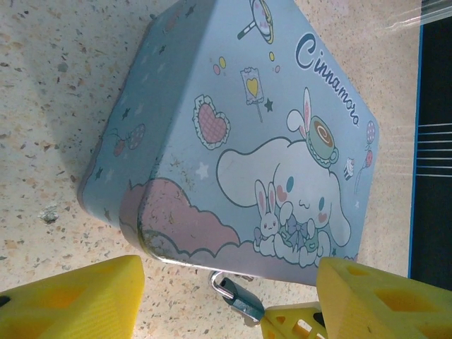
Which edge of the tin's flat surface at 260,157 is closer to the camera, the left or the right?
Left.
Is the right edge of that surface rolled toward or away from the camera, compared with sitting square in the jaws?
Away.
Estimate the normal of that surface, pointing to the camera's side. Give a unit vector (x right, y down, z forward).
[0.67, 0.04, -0.74]
